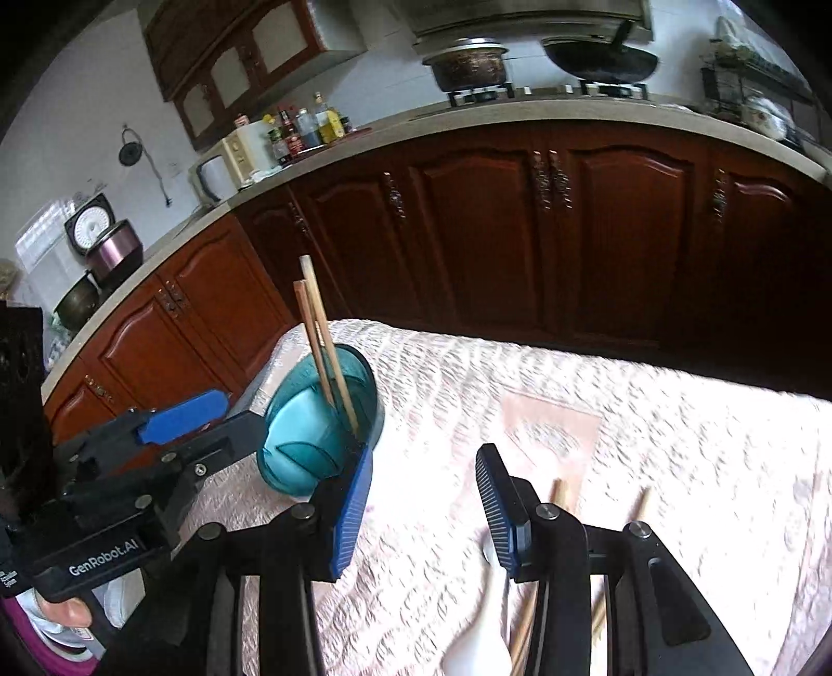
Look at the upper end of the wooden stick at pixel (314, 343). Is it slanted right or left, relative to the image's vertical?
left
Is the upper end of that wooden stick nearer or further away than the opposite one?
nearer
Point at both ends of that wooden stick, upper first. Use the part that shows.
(298, 280) and (332, 407)
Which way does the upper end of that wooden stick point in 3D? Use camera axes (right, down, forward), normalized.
x=-0.15, y=-0.93, z=-0.33
